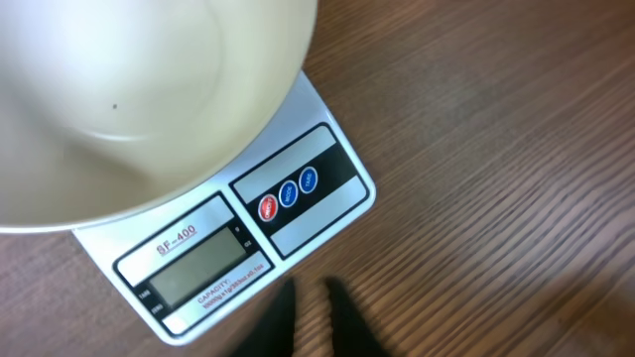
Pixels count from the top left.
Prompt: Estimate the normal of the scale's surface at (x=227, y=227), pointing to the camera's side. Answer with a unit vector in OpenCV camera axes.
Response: x=0.25, y=0.05, z=-0.97

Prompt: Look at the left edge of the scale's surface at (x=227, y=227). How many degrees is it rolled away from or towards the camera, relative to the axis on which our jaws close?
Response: 15° towards

